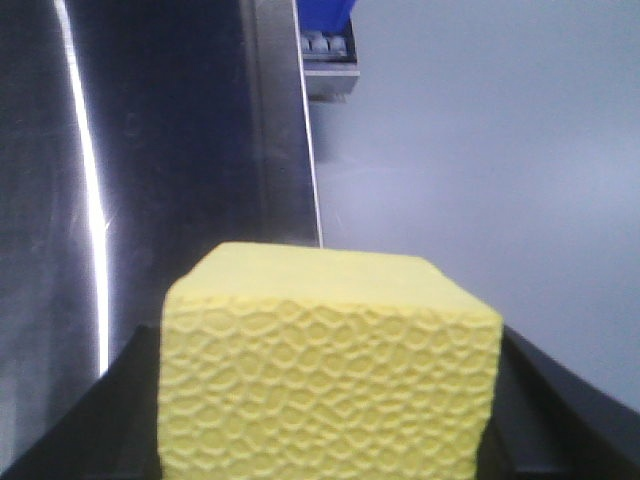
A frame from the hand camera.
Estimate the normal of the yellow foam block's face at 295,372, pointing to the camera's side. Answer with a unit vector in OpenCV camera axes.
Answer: x=0.10, y=0.21, z=-0.97
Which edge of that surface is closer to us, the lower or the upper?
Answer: upper
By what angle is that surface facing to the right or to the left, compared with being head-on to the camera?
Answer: 3 degrees right
